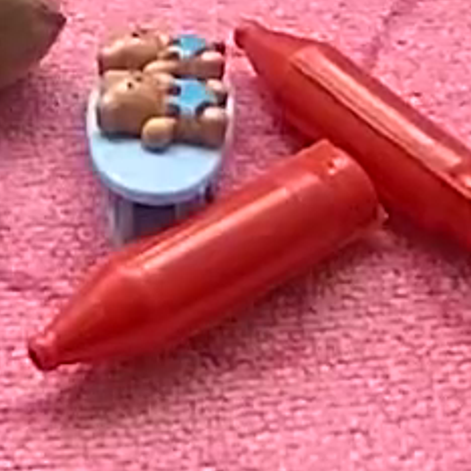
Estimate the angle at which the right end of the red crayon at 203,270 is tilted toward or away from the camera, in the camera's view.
23 degrees away from the camera

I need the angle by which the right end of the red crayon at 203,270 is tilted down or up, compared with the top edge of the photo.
28 degrees up

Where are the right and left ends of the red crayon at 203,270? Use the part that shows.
371,177 and 33,359

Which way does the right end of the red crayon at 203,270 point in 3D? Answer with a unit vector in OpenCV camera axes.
(0.80, -0.43, 0.41)

